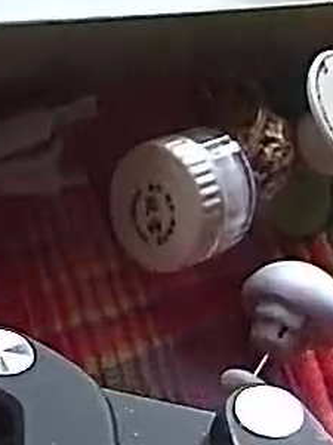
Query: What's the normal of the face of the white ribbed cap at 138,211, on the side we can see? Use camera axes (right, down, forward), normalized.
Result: (-0.62, 0.22, -0.75)
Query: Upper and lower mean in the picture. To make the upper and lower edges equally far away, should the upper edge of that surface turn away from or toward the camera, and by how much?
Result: Turn it 16° away from the camera
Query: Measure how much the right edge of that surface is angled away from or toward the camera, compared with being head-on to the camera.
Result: 41° toward
